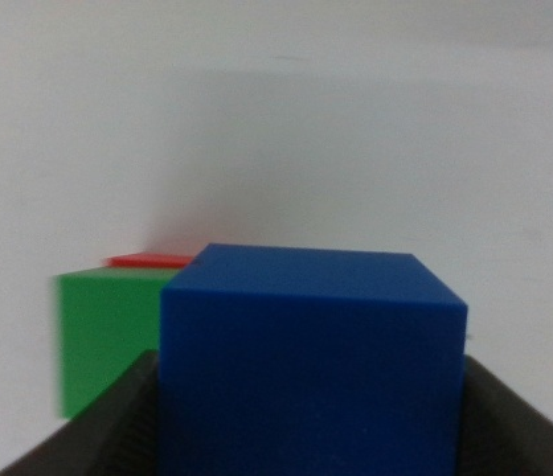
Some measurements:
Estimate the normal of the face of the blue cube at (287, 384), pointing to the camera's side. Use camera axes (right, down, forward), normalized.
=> x=0.01, y=0.09, z=-1.00
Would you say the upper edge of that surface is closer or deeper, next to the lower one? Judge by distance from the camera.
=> Closer
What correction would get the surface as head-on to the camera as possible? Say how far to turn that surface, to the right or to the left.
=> Turn it 2° left
